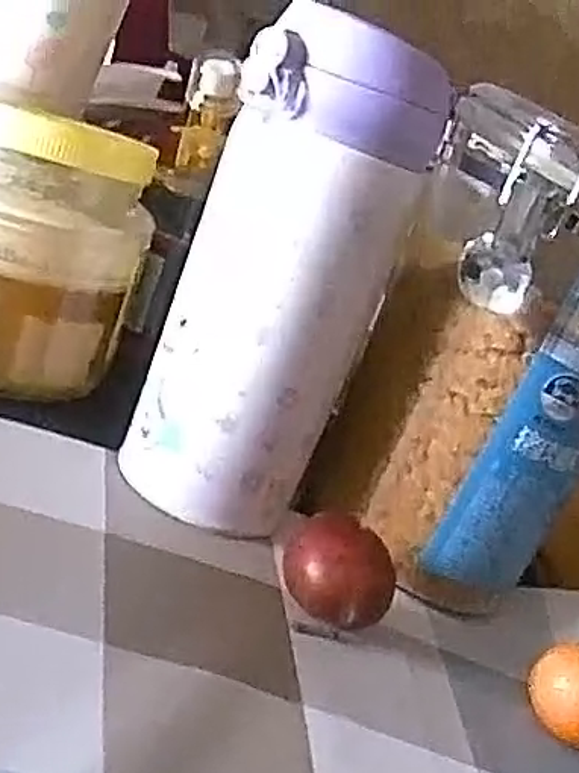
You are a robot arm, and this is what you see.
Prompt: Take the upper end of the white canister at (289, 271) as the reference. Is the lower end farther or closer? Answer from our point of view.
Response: Farther

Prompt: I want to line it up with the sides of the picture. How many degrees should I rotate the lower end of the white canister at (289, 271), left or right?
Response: Turn it 22° right

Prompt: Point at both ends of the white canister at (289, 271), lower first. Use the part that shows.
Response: (186, 520) and (383, 27)

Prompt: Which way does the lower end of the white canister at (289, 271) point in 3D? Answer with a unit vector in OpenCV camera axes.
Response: x=-0.40, y=0.87, z=0.31

